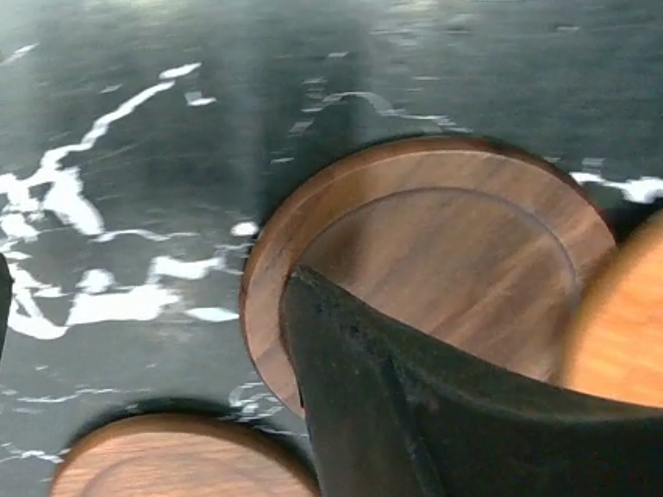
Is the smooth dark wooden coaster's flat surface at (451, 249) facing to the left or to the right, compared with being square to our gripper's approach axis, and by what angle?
to the left by 11 degrees
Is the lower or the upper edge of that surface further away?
the lower edge
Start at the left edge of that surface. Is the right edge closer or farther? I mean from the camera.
farther
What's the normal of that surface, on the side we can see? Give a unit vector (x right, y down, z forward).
(0.08, 0.46, -0.88)
